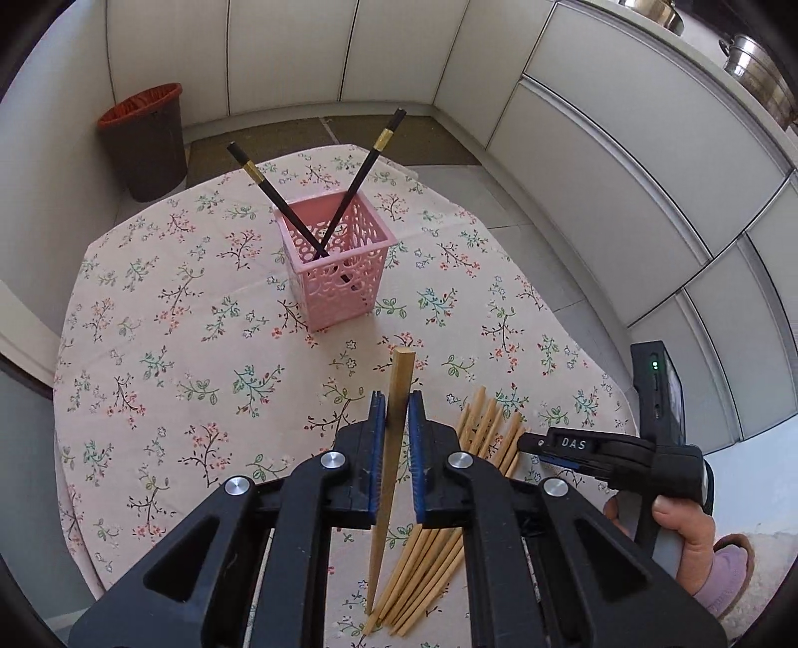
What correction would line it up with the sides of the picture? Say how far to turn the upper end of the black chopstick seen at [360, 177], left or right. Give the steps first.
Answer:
Ends: upper [403, 109]; lower [321, 247]
Result: Turn it left by 31 degrees.
